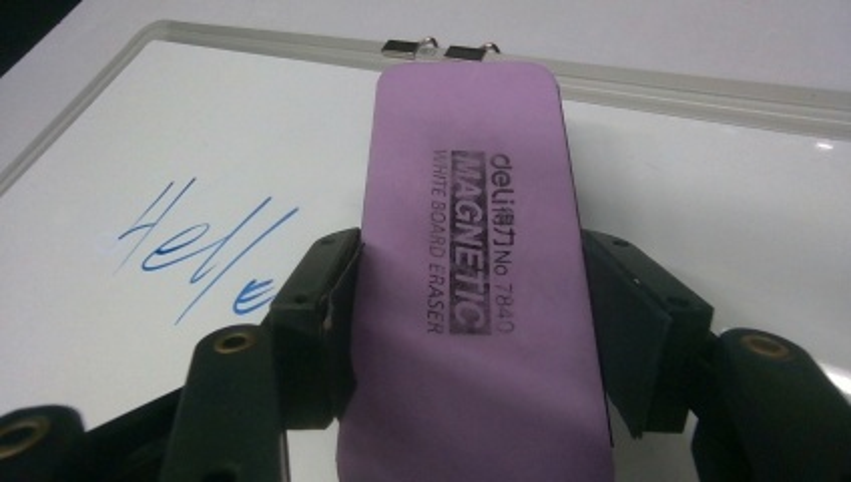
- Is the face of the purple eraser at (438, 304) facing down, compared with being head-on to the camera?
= Nope.
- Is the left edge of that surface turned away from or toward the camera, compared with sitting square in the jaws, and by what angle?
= Away by 7 degrees.
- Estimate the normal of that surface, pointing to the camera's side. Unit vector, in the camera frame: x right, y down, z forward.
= [-0.12, -0.37, -0.92]
